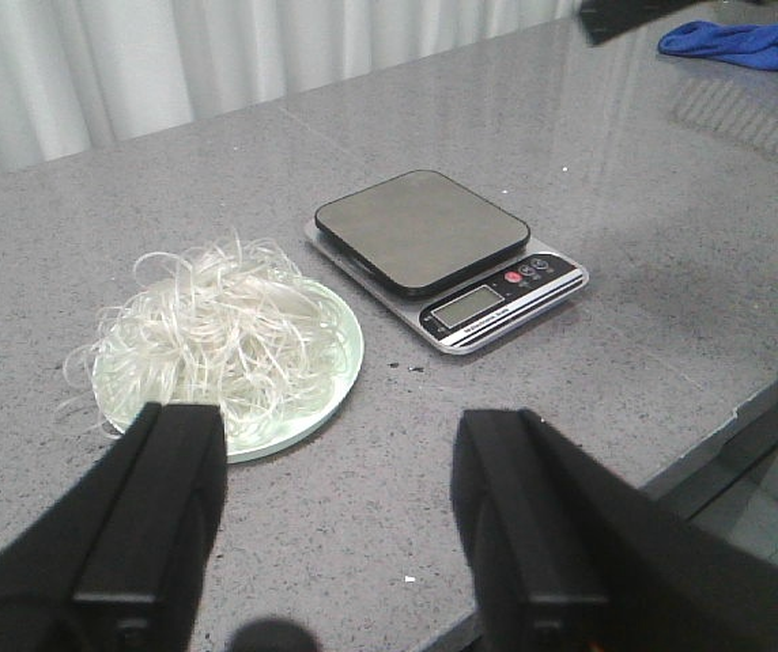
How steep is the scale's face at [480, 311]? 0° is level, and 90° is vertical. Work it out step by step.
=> Normal (right, down, forward): [0.09, -0.68, -0.73]
Up: [0.00, -0.75, -0.66]
Result: 7°
